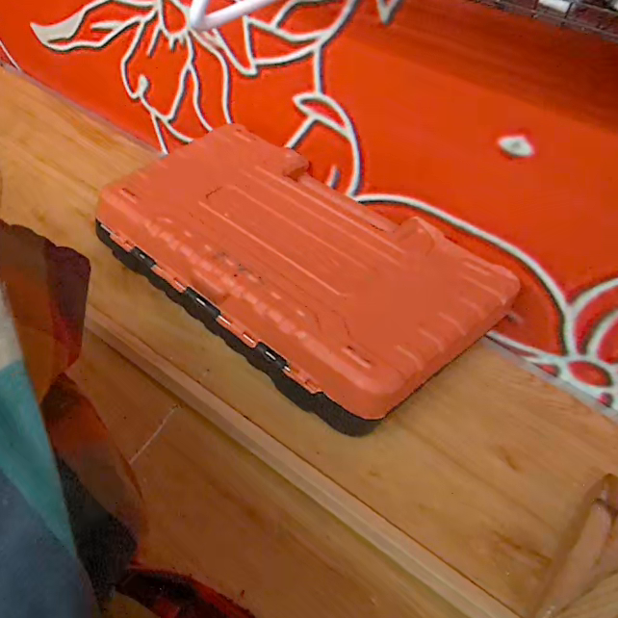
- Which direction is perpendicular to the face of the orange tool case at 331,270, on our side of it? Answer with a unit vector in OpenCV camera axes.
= [0.32, -0.69, -0.65]
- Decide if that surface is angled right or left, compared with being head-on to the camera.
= Right
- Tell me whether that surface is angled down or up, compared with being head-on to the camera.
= Up
